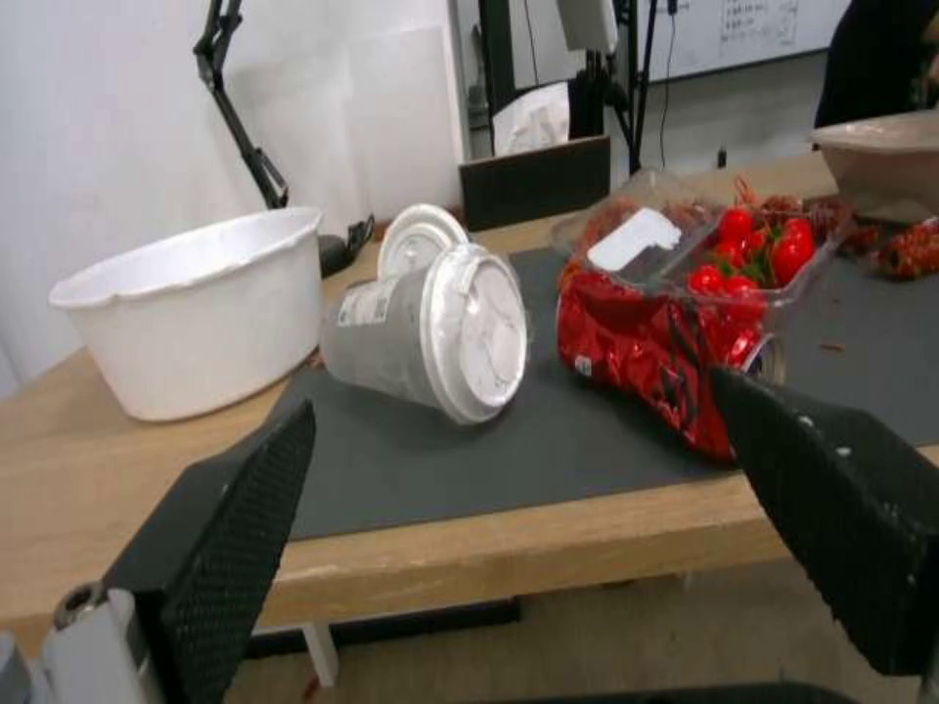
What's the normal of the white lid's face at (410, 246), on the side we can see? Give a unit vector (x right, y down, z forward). (-0.26, -0.20, -0.94)
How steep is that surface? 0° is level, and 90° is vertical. 54 degrees.
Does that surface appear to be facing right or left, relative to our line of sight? Left.
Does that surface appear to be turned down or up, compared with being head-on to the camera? Up.
